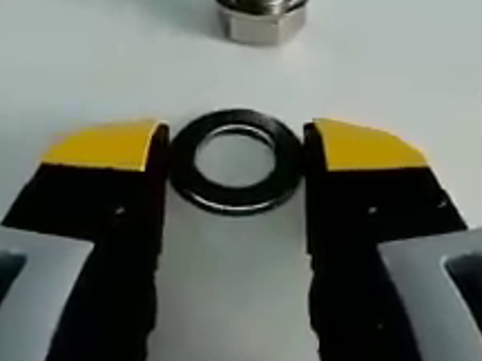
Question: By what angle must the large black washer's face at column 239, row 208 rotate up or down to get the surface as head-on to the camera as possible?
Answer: Turn it down by 27°

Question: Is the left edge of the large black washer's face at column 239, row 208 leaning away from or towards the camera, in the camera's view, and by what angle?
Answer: Towards the camera by 2°

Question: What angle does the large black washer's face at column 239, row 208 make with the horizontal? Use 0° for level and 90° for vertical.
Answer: 5°

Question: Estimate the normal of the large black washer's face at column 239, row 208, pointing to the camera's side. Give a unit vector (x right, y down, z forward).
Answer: [0.03, -0.51, -0.86]

